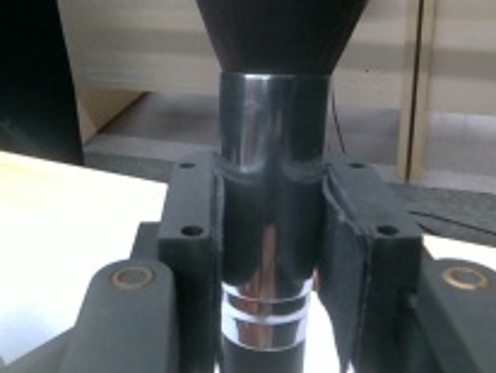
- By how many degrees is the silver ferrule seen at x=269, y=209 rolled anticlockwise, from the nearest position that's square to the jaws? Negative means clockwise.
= -1
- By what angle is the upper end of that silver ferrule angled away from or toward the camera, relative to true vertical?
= 10 deg away
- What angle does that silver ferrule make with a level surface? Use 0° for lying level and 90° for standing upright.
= 79 deg
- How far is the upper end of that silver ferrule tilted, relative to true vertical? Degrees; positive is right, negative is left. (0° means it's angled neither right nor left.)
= 5
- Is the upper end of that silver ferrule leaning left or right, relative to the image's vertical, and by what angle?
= 3 deg right
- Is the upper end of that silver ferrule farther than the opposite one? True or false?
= false
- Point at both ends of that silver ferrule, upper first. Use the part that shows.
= x=276, y=74 and x=261, y=350
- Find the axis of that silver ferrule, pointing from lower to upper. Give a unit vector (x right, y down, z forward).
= x=0.04, y=-0.92, z=-0.39
